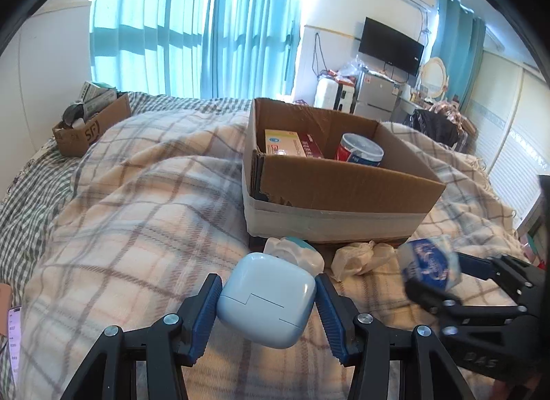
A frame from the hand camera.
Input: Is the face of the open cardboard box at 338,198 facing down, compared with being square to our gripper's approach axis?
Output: yep
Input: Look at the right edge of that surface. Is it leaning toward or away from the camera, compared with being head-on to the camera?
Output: away from the camera
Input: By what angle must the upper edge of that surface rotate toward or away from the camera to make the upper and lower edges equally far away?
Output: turn it 40° away from the camera
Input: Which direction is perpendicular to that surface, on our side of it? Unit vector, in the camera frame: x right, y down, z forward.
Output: [0.13, 0.61, -0.79]
